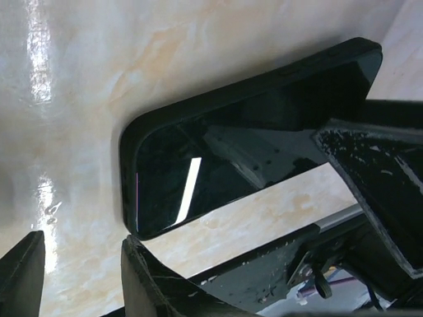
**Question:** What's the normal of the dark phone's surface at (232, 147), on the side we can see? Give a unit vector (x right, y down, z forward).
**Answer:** x=0.64, y=0.53, z=-0.56

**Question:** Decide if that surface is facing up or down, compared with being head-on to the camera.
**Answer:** Down.

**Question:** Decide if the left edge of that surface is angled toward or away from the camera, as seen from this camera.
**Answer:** Toward the camera.

